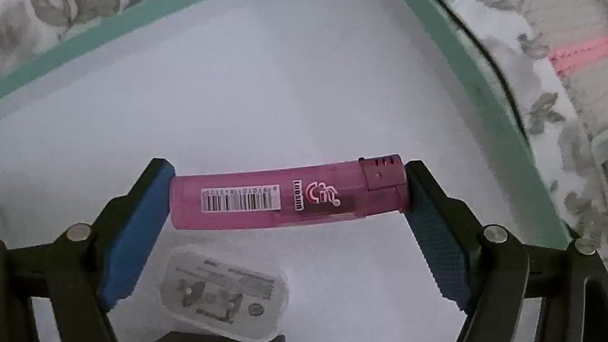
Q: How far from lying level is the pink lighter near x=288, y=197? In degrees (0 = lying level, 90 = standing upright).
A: 1 deg
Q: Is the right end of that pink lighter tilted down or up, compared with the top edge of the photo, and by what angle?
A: 7 deg up
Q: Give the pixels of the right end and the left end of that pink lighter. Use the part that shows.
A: x=406, y=178 and x=169, y=206
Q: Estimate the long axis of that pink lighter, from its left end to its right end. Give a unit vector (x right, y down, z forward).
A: (0.99, -0.13, 0.01)
